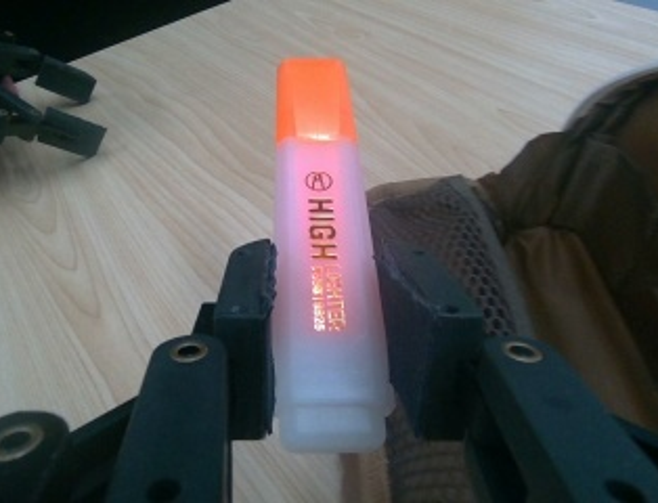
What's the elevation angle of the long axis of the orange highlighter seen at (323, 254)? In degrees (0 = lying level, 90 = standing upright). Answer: 12 deg
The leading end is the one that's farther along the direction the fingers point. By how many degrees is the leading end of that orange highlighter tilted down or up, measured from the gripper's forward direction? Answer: up by 43 deg
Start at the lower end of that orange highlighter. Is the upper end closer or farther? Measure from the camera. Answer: farther
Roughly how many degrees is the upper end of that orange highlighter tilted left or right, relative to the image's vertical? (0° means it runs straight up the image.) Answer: left by 4 deg
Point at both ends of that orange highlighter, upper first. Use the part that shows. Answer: (310, 57) and (335, 452)
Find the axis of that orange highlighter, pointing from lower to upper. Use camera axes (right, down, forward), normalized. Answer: (-0.06, -0.87, 0.48)
